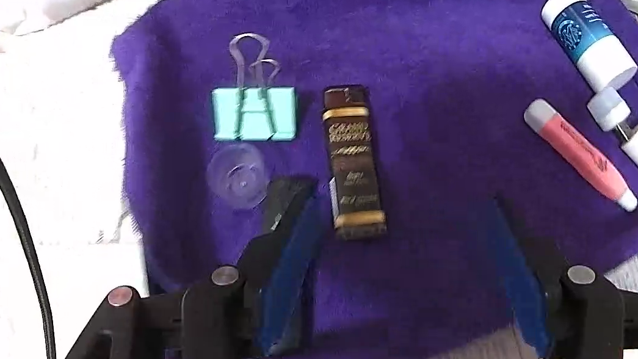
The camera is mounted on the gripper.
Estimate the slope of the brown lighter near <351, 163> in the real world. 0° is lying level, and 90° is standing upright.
2°
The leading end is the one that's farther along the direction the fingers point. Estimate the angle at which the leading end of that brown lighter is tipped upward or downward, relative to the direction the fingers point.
44° upward
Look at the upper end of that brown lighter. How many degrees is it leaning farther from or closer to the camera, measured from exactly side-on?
24° farther from the camera
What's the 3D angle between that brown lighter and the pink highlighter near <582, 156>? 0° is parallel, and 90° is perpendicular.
36°
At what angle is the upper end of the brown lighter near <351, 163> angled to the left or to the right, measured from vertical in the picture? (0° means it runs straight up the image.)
8° to the left
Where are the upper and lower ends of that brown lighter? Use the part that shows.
<341, 86> and <362, 239>
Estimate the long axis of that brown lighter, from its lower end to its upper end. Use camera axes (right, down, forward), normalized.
x=-0.08, y=-0.93, z=0.36
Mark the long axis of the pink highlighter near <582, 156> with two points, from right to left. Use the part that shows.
<634, 207> and <528, 106>
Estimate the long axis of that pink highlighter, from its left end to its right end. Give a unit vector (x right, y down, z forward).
x=0.65, y=0.71, z=-0.28
